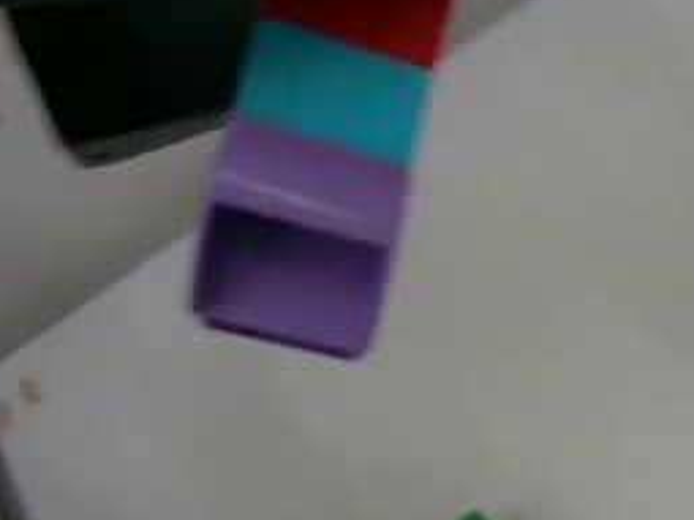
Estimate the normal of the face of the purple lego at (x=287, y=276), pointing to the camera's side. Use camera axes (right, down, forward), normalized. (-0.02, 0.01, -1.00)
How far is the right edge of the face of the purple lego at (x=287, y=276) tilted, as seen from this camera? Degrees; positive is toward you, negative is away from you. 4
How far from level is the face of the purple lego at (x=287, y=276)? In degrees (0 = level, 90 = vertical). 56°
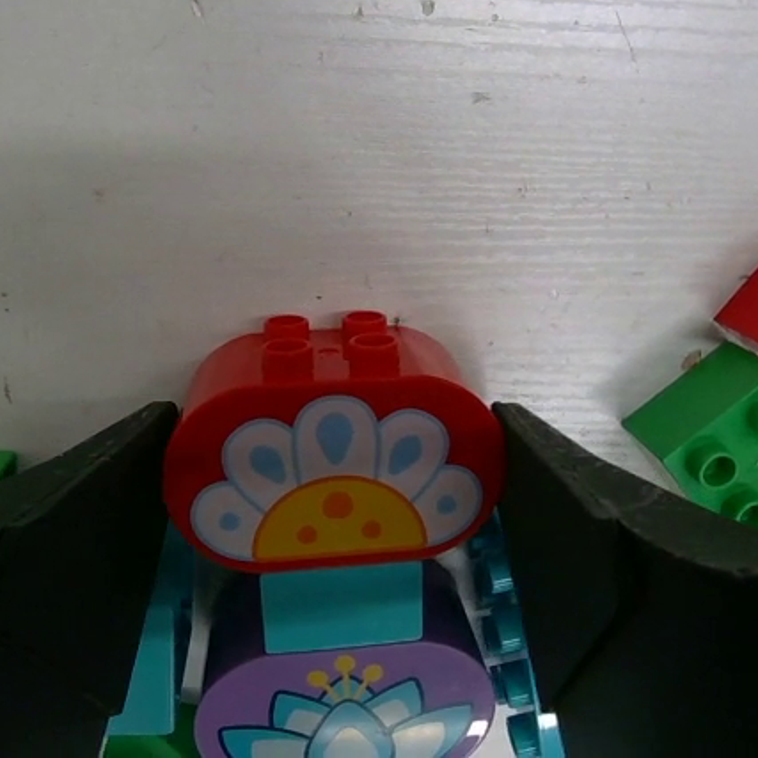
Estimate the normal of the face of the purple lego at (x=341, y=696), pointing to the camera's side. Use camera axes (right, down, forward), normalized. (0.12, 0.36, -0.92)
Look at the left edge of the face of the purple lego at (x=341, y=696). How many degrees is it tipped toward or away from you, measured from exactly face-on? 6° toward
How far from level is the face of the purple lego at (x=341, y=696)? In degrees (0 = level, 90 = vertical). 1°
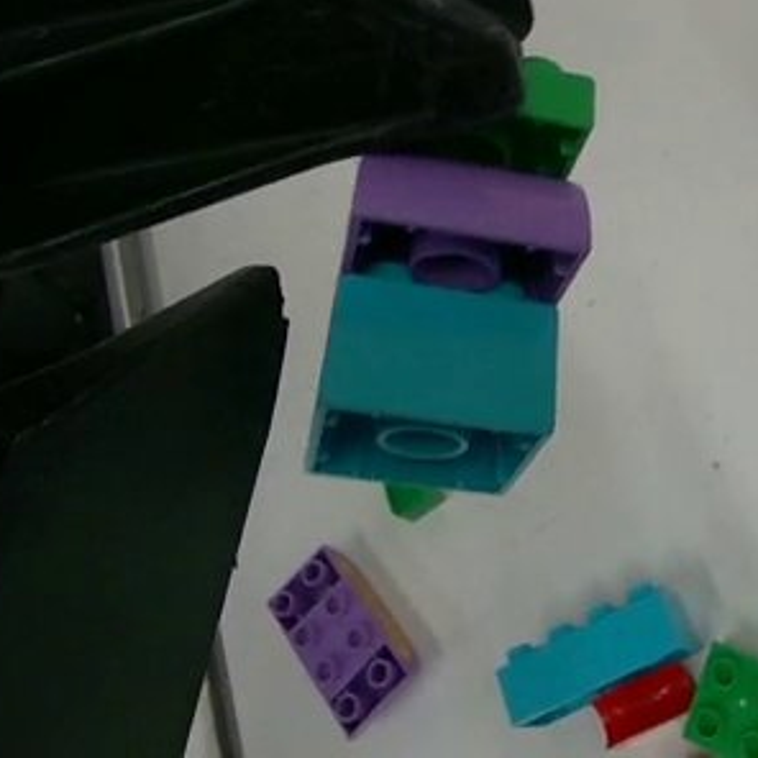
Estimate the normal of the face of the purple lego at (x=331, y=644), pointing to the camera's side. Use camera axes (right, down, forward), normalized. (-0.43, -0.31, -0.85)
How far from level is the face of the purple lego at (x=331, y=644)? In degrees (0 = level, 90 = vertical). 4°
